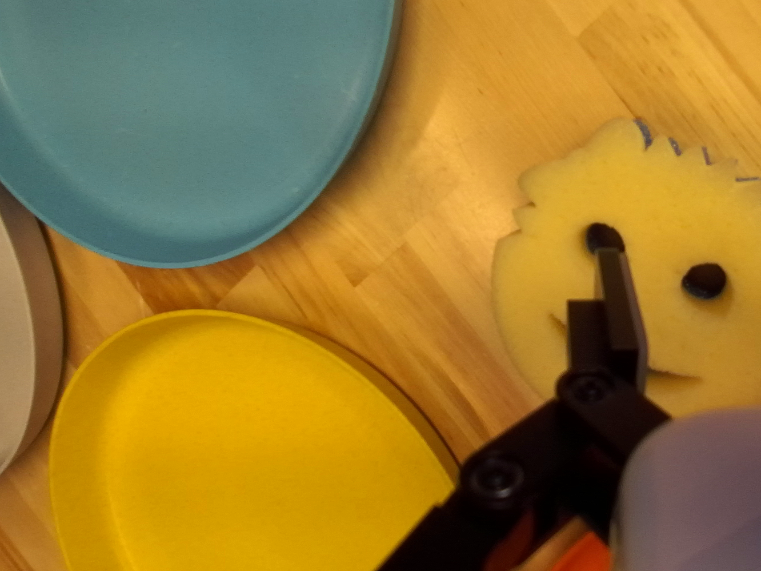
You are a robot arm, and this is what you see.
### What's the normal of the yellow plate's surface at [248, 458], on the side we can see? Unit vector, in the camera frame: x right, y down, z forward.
[-0.52, 0.23, -0.82]

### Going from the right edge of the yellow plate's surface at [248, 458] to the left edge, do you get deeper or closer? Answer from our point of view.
Deeper

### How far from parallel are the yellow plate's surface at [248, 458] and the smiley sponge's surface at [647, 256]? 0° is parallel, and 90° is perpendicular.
1°

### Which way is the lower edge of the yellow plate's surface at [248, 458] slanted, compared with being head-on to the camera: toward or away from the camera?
Away from the camera

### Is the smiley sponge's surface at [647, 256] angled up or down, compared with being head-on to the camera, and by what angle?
Down by 10°

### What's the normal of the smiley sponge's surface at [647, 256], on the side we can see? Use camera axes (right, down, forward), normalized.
[-0.51, 0.21, -0.83]

